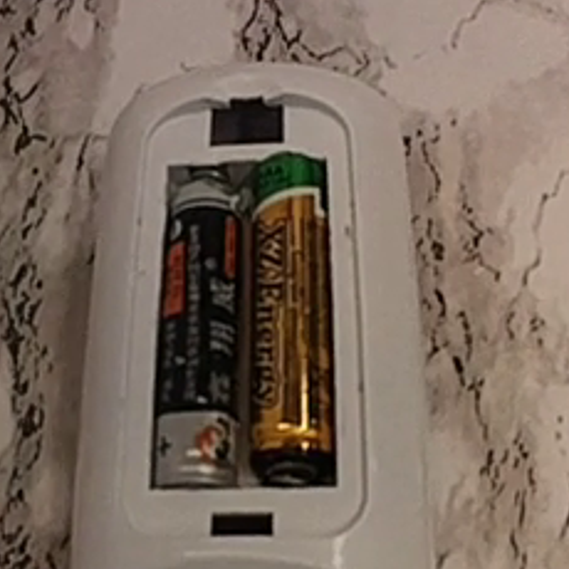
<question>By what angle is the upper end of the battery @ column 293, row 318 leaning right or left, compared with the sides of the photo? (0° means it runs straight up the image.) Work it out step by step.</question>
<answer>Ends: upper column 293, row 152; lower column 292, row 486
Result: 0°</answer>
